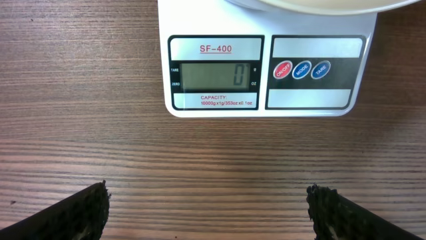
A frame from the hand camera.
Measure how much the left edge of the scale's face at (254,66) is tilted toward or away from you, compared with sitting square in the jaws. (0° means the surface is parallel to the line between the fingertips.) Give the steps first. Normal (right, down, forward): [0.03, 0.36, -0.93]
Line between the fingertips: [1.00, 0.01, 0.00]
Result: Toward by 2°.
